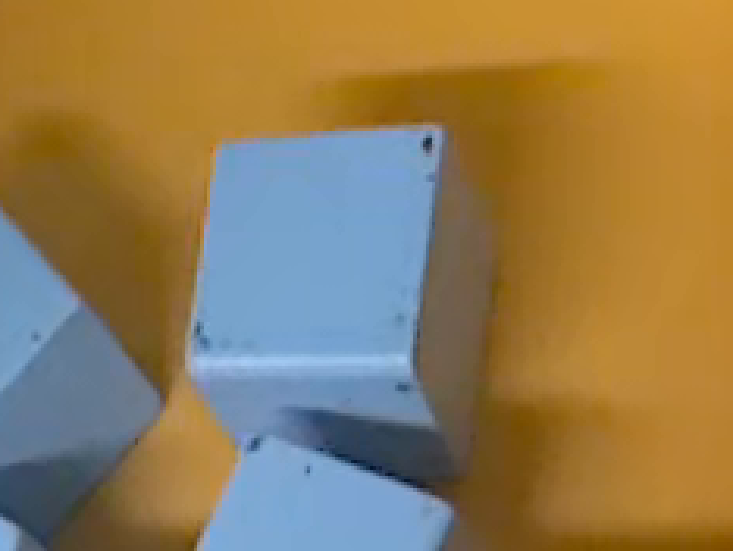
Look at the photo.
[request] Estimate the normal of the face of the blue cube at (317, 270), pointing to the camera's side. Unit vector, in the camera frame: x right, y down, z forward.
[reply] (-0.23, -0.52, -0.82)
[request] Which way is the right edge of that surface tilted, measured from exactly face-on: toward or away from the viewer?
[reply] toward
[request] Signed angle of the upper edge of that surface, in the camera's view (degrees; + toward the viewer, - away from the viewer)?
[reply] -32
